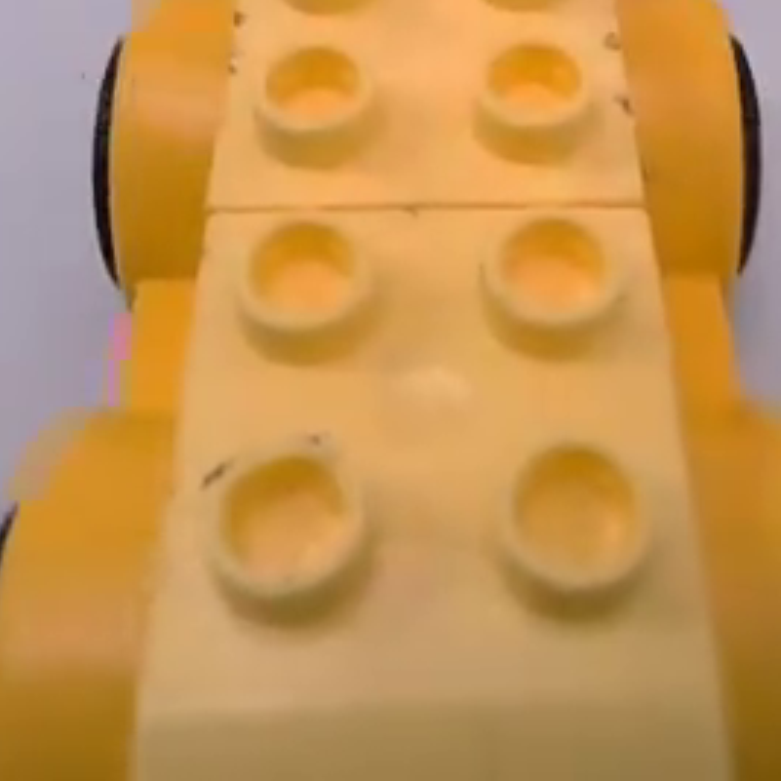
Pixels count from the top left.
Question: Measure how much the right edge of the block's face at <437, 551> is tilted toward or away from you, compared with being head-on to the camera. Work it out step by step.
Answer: Normal (right, down, forward): (-0.05, -0.43, -0.90)
Result: toward me by 1 deg

